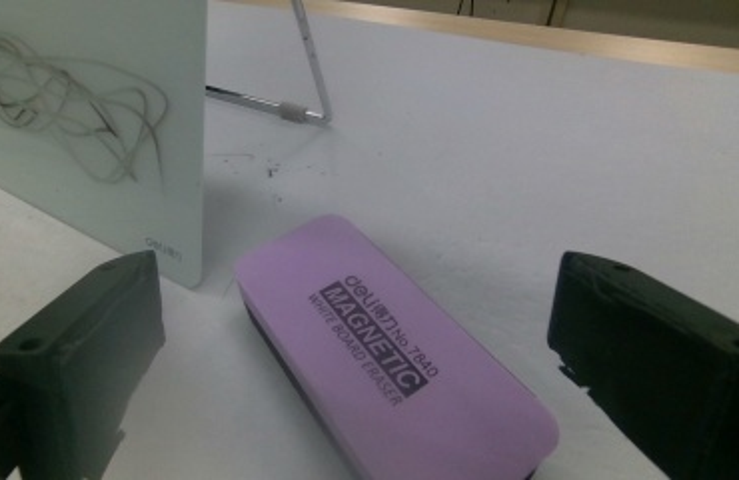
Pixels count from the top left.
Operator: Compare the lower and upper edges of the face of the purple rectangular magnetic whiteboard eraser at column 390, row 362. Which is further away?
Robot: Upper
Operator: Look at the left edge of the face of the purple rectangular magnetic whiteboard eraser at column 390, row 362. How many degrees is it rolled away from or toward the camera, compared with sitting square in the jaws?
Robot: 6° away
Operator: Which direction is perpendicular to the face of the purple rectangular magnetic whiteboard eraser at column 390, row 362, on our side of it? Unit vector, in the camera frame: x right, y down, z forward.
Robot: [0.00, -0.68, -0.73]
